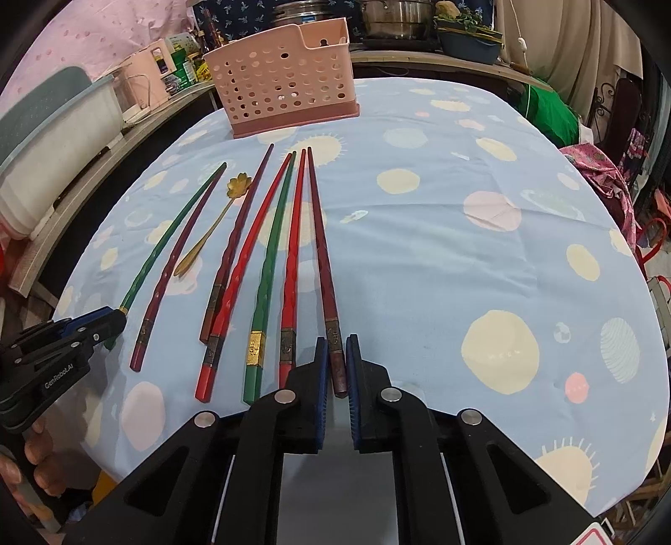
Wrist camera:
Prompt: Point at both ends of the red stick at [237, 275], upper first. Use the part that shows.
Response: [290, 153] and [201, 401]

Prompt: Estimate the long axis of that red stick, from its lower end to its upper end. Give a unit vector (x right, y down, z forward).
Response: [0.11, -0.81, 0.57]

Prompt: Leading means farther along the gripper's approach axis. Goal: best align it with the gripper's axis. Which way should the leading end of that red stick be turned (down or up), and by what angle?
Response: turn it down by 42°

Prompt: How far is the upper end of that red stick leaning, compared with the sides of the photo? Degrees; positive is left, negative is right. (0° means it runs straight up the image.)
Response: -20

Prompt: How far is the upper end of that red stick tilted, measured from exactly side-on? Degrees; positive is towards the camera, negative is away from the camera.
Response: -38

